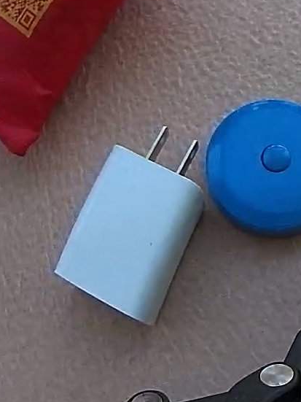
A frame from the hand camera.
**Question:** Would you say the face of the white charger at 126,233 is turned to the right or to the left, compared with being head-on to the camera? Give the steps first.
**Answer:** Normal (right, down, forward): [-0.21, -0.34, -0.91]
Result: Left.

